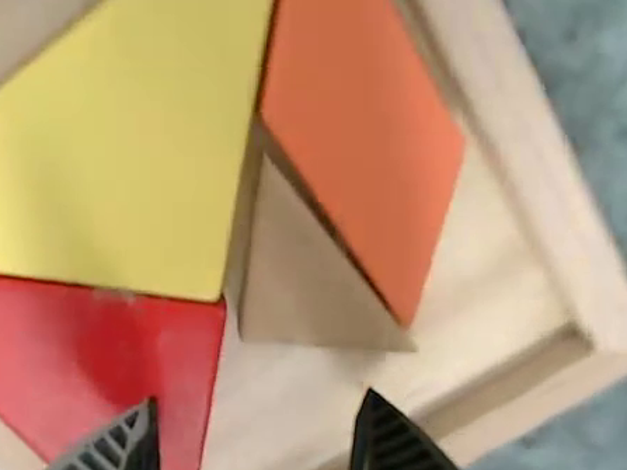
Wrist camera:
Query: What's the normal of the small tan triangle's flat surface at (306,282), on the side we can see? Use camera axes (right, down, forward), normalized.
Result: x=0.09, y=0.40, z=-0.91
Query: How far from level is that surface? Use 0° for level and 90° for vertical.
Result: 0 degrees
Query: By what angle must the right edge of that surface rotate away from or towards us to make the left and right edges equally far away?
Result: Turn it 5 degrees towards us
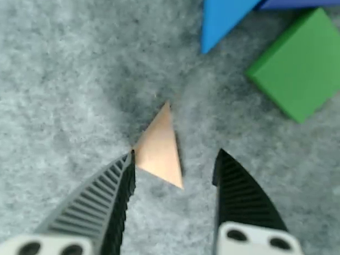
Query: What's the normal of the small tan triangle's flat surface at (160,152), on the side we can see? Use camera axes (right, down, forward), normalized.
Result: x=0.09, y=0.44, z=-0.90
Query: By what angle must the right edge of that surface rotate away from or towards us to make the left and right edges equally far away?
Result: Turn it 3 degrees towards us
